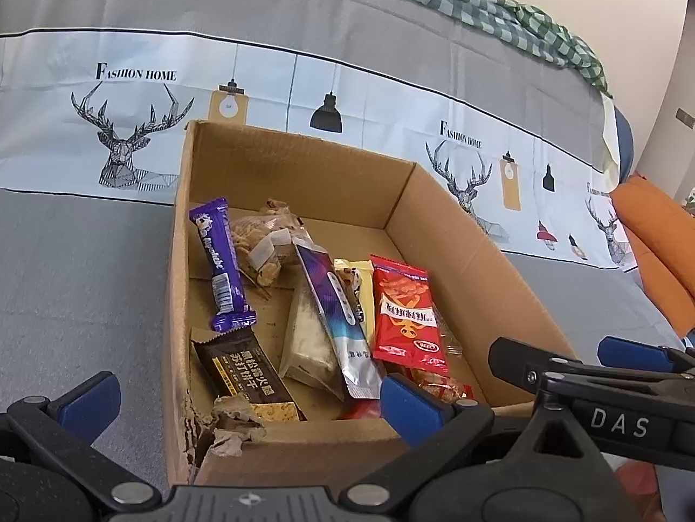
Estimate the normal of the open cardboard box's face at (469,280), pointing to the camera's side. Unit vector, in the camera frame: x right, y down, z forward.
[-0.88, -0.11, -0.46]

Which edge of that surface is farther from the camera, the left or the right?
the left edge

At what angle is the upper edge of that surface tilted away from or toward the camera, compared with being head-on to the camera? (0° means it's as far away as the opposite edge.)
7 degrees away from the camera

